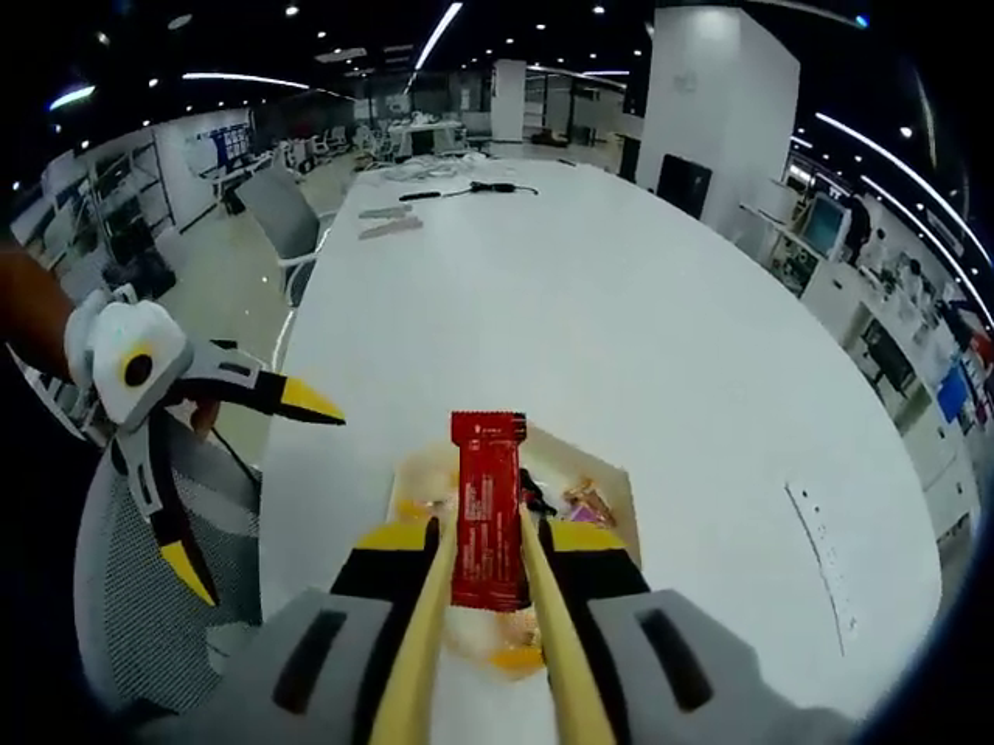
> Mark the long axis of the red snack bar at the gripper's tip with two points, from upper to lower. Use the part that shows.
(488, 411) and (489, 611)
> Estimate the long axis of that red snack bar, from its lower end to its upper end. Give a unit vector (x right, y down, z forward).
(-0.02, -0.68, 0.73)
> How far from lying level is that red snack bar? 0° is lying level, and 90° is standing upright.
4°.
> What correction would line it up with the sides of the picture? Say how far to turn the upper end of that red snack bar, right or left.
0°.
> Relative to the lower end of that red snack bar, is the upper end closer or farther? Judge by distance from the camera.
Farther.
